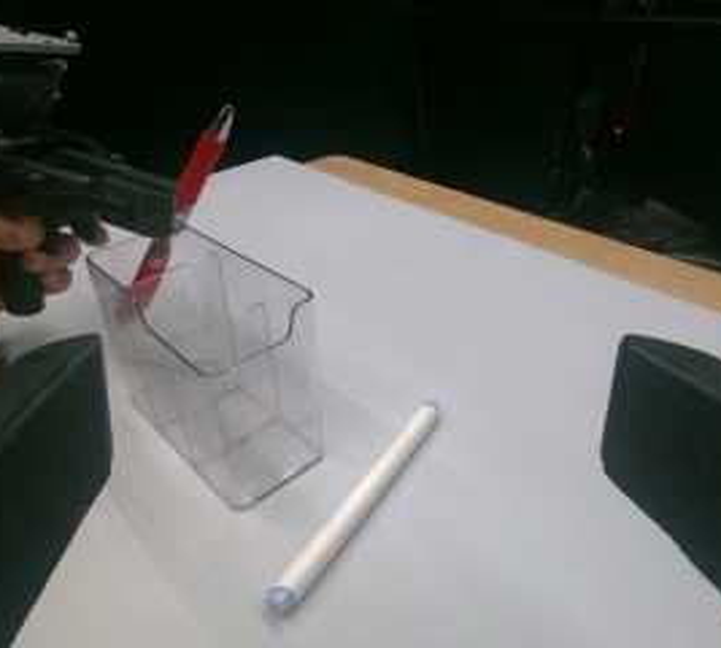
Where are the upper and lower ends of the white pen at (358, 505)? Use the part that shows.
(437, 404) and (273, 613)
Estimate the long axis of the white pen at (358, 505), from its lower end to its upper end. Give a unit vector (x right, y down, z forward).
x=0.51, y=-0.46, z=0.72
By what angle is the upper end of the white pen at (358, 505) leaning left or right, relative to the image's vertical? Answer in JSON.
{"direction": "right", "degrees": 38}
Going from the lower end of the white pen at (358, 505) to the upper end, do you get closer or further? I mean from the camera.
Further
